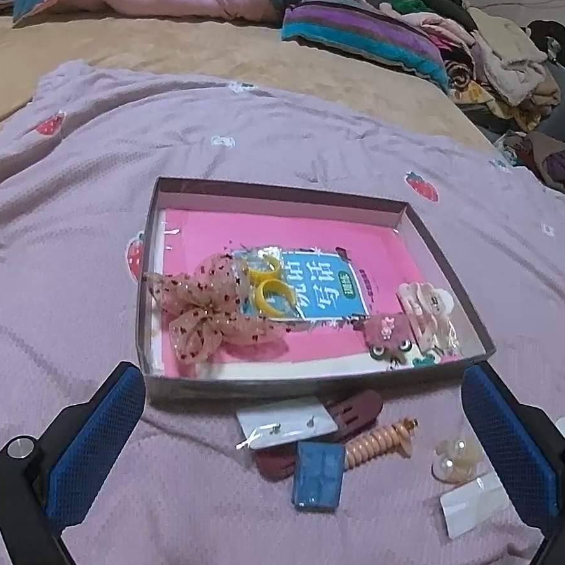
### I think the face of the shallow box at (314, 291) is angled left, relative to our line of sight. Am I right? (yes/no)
No.

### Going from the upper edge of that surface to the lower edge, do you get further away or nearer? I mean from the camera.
Nearer.

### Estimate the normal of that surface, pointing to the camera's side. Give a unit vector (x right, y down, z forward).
[0.24, -0.66, -0.71]

